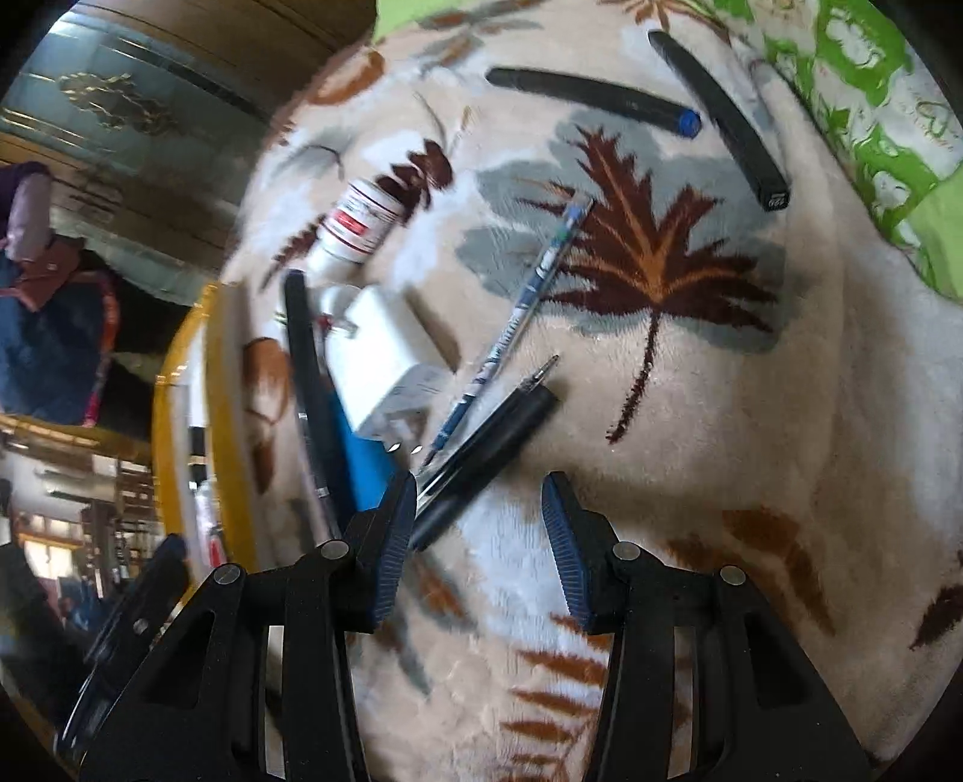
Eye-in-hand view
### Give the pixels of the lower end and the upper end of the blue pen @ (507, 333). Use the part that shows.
(424, 471) and (590, 197)

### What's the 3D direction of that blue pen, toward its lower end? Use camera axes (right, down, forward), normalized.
x=-0.52, y=0.85, z=0.07

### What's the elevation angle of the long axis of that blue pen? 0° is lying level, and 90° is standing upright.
3 degrees.

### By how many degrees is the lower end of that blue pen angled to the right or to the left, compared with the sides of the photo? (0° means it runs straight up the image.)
31 degrees left.

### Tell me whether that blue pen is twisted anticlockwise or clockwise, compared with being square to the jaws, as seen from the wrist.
Clockwise.

